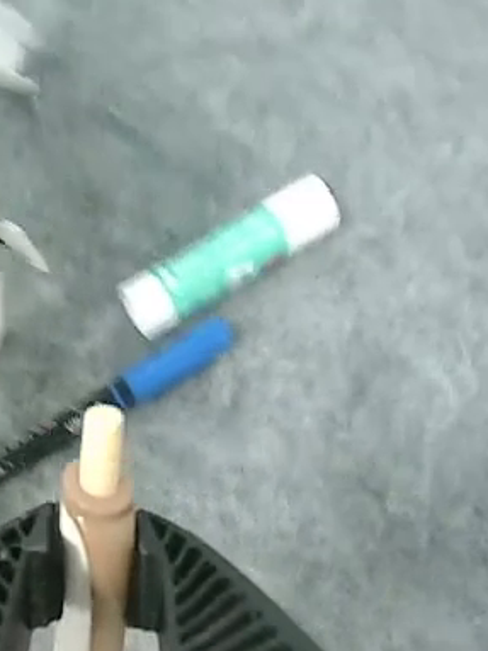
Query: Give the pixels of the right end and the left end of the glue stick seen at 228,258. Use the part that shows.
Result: 331,194 and 131,319
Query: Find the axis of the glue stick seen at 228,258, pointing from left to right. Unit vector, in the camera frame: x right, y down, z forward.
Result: x=0.81, y=-0.51, z=0.28
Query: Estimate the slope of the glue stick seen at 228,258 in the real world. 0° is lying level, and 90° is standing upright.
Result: 0°
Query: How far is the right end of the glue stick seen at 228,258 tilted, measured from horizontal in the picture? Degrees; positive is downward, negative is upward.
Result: -32
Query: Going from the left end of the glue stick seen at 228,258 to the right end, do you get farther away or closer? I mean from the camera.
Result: farther away
